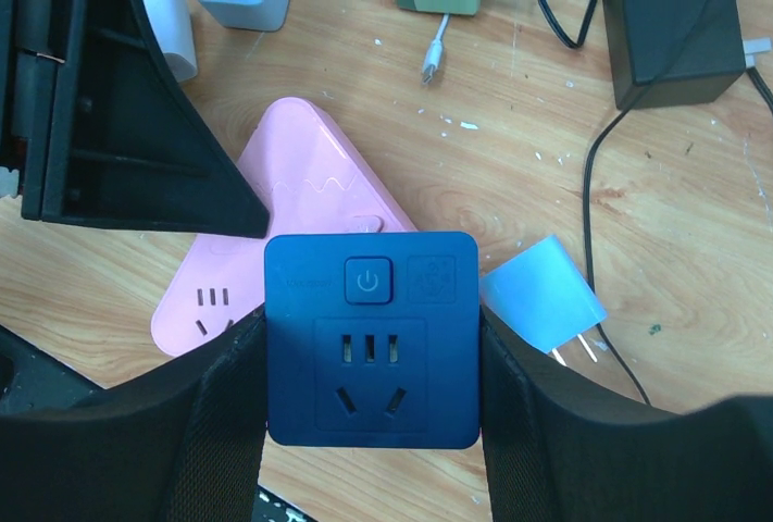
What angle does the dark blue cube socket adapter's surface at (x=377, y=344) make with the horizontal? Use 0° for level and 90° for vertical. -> 7°.
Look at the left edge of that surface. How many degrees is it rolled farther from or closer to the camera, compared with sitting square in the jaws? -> 3° farther.
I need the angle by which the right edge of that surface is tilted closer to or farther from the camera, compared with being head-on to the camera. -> 6° closer.
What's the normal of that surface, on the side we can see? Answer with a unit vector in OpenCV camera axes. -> x=-0.08, y=-0.04, z=-1.00
